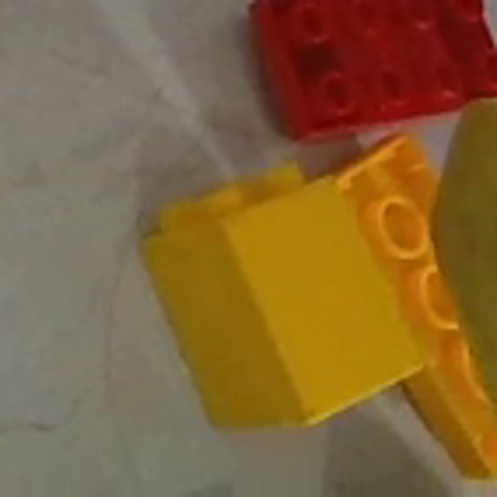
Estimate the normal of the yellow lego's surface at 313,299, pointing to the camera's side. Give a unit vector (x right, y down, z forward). [0.59, -0.17, -0.79]
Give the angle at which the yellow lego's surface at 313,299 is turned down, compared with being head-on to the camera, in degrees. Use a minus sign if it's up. -11
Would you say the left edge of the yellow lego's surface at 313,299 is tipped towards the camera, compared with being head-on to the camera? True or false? true
